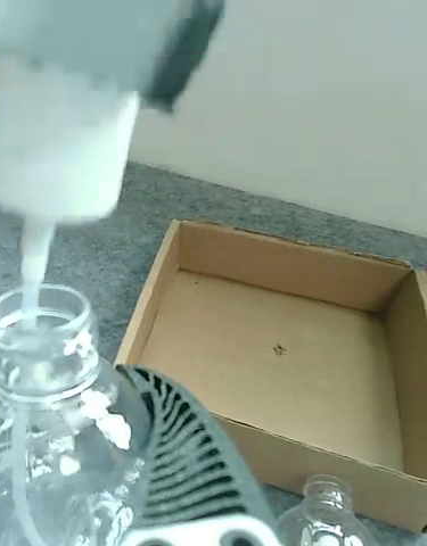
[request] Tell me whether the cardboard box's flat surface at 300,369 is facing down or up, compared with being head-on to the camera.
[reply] Up.
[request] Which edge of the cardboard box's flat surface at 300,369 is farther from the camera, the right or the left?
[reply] Right.
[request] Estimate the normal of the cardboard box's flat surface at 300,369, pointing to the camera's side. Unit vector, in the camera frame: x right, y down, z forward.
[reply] [0.17, -0.78, -0.61]
